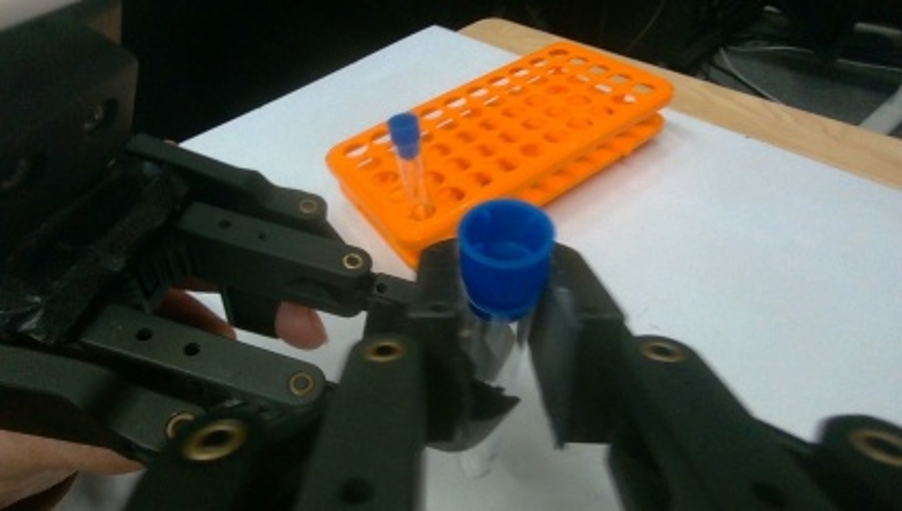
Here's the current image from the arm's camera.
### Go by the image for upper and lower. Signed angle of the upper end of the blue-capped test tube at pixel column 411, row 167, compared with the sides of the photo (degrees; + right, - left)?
-13

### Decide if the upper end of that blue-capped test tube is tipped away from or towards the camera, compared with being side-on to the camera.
Towards the camera.

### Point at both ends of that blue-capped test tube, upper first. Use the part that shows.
column 399, row 113 and column 423, row 218

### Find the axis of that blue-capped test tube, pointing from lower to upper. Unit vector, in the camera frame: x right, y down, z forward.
x=-0.10, y=-0.61, z=-0.79

